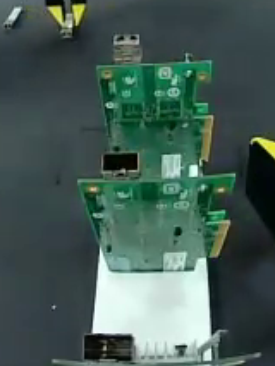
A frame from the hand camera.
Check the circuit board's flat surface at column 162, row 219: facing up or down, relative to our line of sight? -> Down.
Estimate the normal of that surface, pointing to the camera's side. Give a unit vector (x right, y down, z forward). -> [-0.02, 0.84, -0.55]
